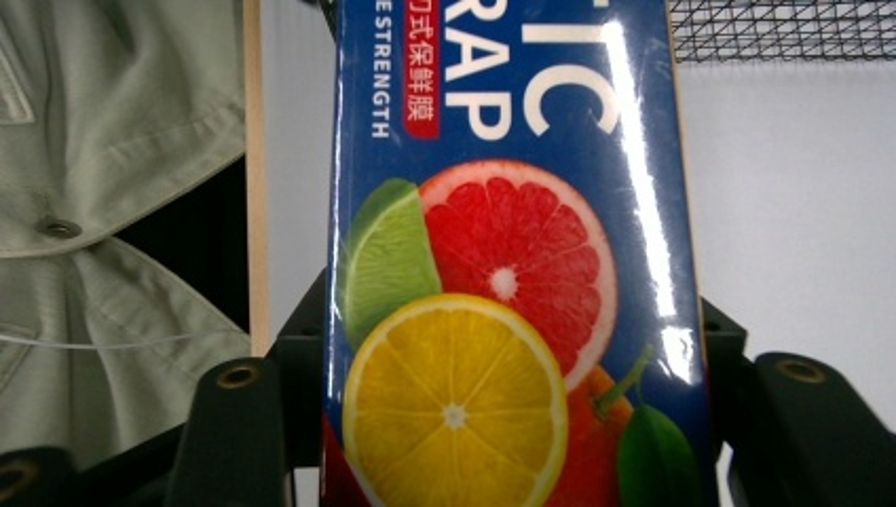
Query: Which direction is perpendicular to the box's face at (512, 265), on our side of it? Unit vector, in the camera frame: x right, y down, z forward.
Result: x=0.01, y=-0.07, z=-1.00
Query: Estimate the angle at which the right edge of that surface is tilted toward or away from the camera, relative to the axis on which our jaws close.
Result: 0°
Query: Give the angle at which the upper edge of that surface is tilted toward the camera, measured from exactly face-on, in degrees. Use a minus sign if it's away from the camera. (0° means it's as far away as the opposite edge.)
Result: -3
